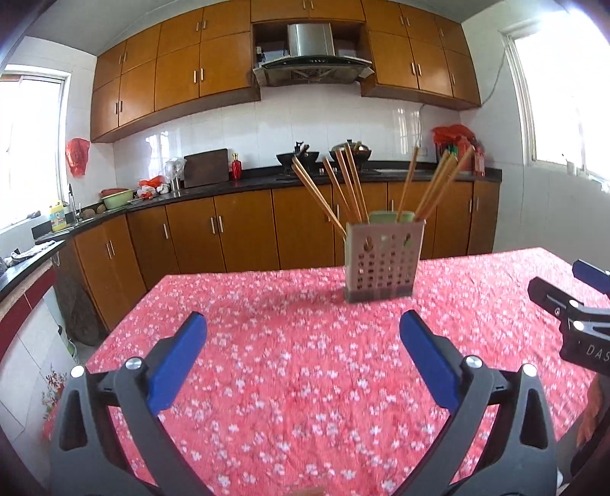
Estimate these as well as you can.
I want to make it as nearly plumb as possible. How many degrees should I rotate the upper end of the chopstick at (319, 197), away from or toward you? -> turn it away from me by 20°
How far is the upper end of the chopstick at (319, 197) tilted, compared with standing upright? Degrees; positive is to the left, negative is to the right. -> 30
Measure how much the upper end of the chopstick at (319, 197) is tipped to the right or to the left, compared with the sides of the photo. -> left by 35°
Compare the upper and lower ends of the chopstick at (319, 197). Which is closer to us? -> upper
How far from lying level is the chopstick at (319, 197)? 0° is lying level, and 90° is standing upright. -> 55°
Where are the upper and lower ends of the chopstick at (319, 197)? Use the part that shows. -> (290, 158) and (346, 237)
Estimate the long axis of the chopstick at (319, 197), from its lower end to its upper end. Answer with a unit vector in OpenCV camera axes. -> [-0.55, -0.64, -0.54]
